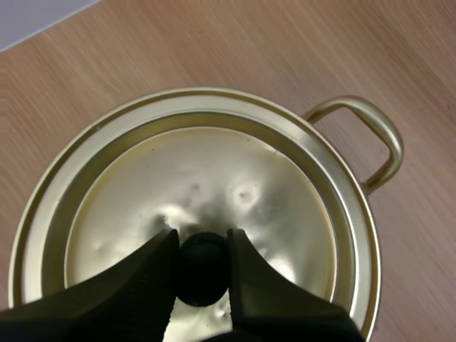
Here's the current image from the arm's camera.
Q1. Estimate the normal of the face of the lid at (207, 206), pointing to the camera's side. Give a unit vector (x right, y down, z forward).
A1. (0.04, -0.12, -0.99)

